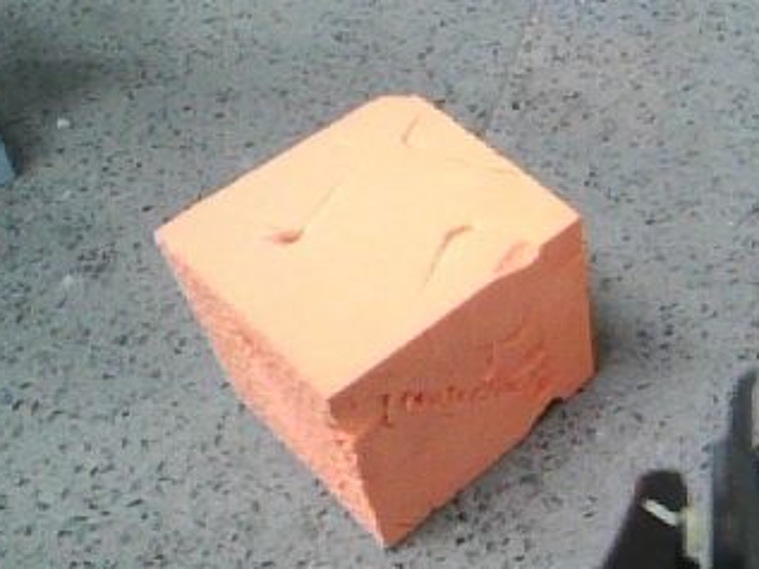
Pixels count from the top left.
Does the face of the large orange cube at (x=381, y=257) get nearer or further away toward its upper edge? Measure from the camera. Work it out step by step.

Normal (right, down, forward): [-0.18, -0.63, -0.76]
Result: Further away

